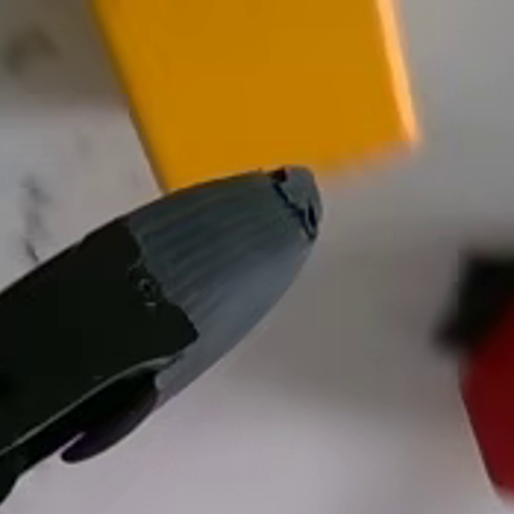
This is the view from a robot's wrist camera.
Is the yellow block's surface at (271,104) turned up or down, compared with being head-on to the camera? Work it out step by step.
Normal (right, down, forward): x=0.15, y=0.49, z=-0.86
Result: down
